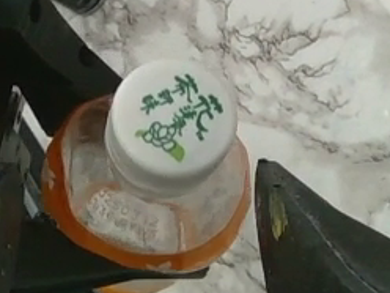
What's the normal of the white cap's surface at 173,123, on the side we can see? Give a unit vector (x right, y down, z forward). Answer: (0.11, -0.24, -0.97)
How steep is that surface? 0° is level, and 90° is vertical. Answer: 47 degrees
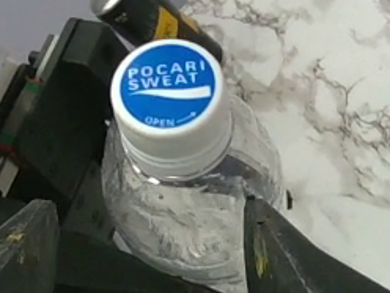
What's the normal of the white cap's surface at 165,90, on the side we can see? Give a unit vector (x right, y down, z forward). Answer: (-0.08, -0.36, -0.93)
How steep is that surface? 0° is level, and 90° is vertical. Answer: 37 degrees
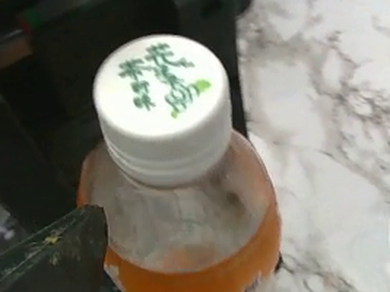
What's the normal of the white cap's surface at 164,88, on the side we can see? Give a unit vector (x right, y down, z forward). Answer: (-0.07, -0.51, -0.86)
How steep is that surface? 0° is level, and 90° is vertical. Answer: 25 degrees
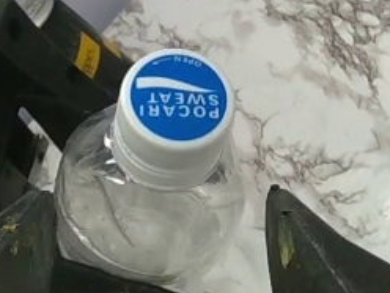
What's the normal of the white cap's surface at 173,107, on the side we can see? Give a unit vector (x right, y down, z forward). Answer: (0.17, -0.37, -0.91)
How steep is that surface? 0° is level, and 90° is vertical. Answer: 45 degrees
